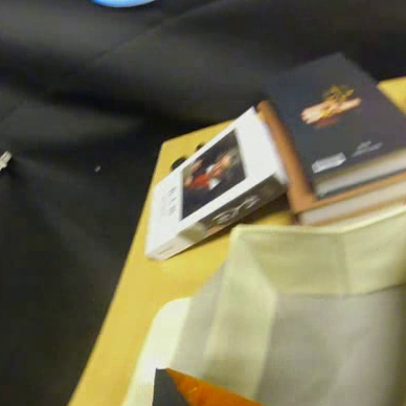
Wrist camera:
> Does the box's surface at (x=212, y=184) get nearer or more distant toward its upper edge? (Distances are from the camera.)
more distant
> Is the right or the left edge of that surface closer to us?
right
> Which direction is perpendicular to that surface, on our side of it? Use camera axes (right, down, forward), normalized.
x=-0.72, y=-0.46, z=-0.51
